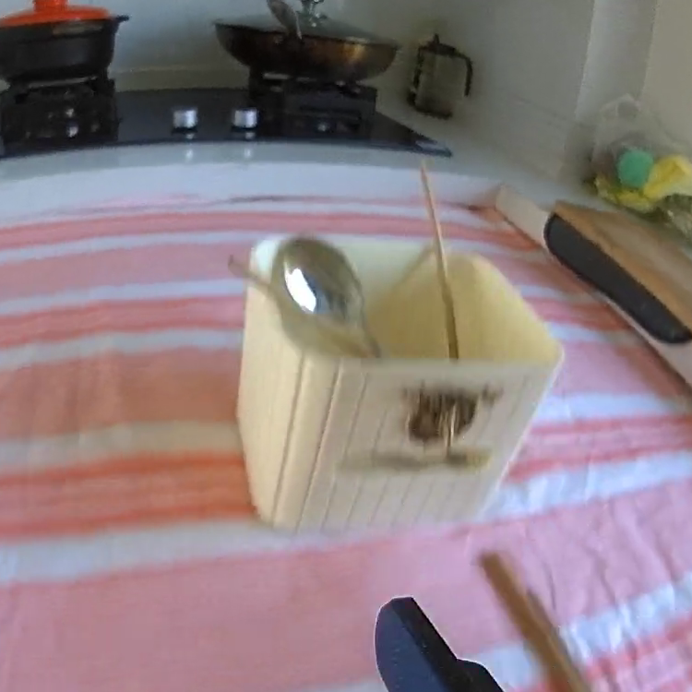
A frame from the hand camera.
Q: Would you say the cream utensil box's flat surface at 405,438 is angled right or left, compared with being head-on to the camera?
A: right
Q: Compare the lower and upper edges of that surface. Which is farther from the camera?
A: the lower edge
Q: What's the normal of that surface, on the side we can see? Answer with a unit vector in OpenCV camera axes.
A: x=0.26, y=0.58, z=-0.77
